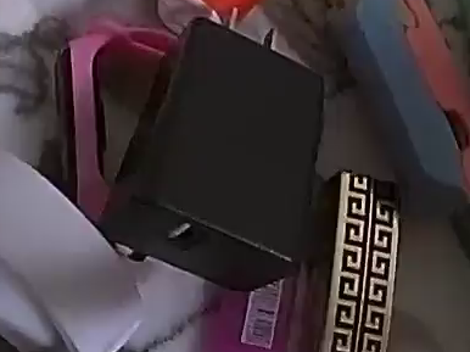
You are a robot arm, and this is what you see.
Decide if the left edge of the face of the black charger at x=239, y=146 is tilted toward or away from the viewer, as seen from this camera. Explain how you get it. Normal (right, down, forward): x=0.46, y=-0.35, z=-0.82
Result: Toward
